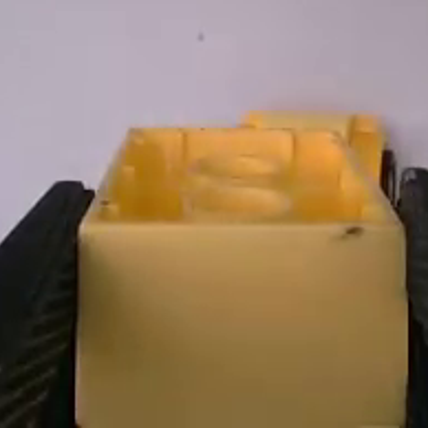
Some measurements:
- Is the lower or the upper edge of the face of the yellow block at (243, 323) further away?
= lower
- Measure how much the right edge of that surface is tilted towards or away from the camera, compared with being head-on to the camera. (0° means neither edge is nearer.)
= 2° away
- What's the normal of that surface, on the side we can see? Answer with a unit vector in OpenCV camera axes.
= x=0.00, y=0.31, z=-0.95
